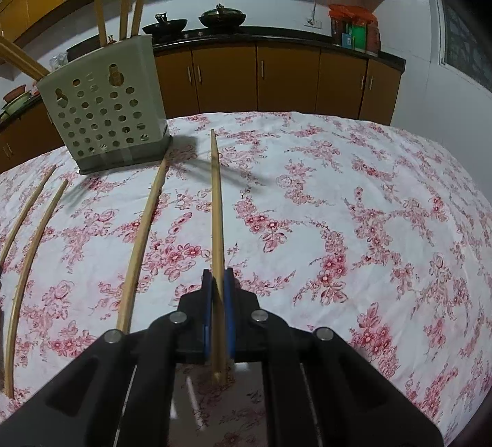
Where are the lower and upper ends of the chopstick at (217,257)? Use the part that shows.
(220,384) and (214,129)
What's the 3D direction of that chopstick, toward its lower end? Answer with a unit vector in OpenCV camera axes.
[0.10, 0.76, -0.64]
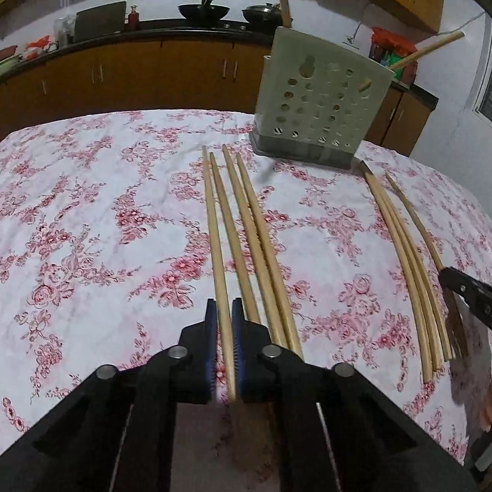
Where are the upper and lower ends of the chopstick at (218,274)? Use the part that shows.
(204,146) and (235,401)
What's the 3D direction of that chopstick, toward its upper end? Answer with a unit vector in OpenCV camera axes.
[-0.17, -0.78, 0.60]
